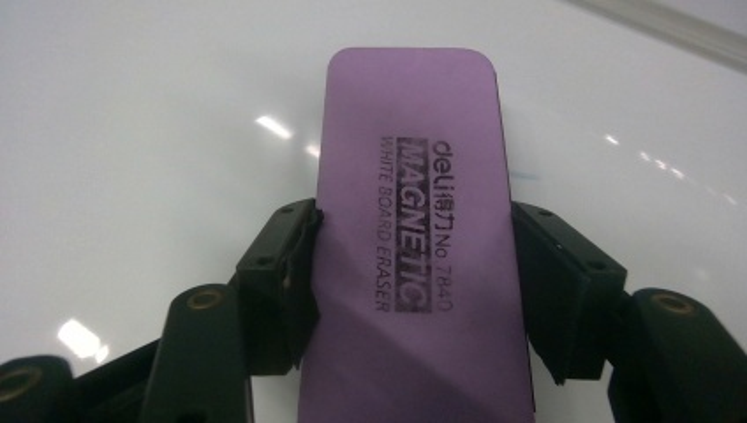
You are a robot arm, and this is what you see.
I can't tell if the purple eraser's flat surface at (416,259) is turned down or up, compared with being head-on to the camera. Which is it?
up
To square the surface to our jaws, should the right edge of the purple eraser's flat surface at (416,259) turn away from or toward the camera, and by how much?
turn it away from the camera by 3°
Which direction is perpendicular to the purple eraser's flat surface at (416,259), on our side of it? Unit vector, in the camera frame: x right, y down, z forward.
x=-0.04, y=-0.31, z=-0.95
